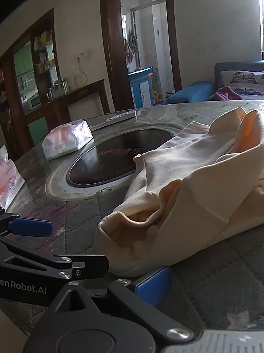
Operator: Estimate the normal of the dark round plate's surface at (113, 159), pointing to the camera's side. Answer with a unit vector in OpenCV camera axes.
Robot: [-0.31, -0.84, -0.45]
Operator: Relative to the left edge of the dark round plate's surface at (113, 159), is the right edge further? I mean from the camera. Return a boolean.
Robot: false
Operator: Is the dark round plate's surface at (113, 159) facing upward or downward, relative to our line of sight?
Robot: up
